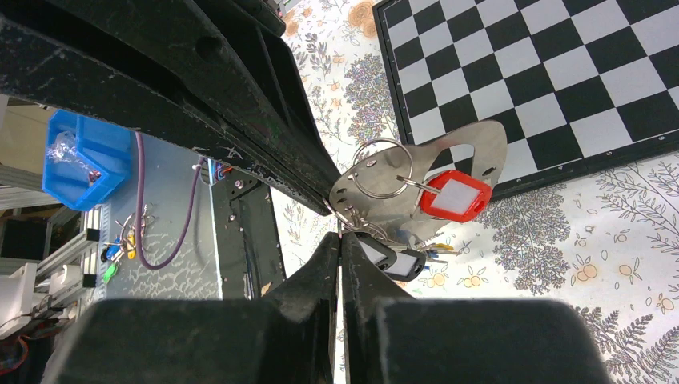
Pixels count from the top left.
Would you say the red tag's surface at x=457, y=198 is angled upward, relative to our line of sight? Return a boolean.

False

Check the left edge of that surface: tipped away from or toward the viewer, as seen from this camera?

Toward the viewer

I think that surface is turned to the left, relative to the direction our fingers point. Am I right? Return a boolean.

False

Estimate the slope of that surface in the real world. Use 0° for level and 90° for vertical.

75 degrees

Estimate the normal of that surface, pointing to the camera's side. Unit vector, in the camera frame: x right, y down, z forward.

x=0.36, y=0.57, z=-0.74

